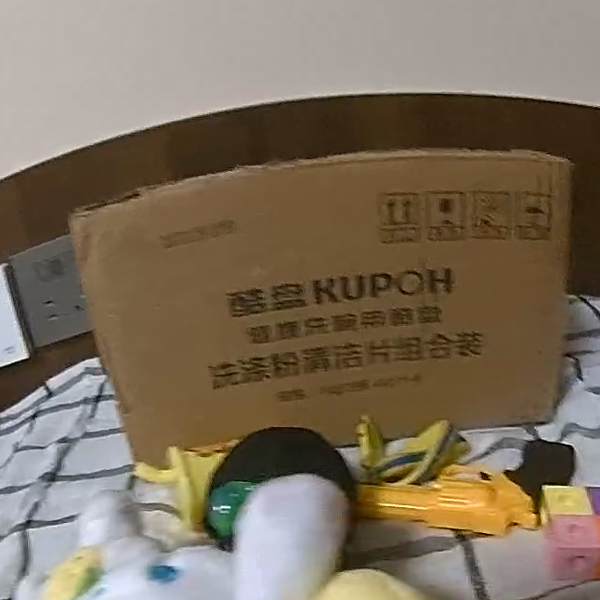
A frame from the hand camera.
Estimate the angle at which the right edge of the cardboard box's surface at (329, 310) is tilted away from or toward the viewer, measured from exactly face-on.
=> Away from the viewer by 5°.
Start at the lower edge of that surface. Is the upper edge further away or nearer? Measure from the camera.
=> Nearer.
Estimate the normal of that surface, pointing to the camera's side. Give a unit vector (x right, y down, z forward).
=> (0.04, 0.27, -0.96)
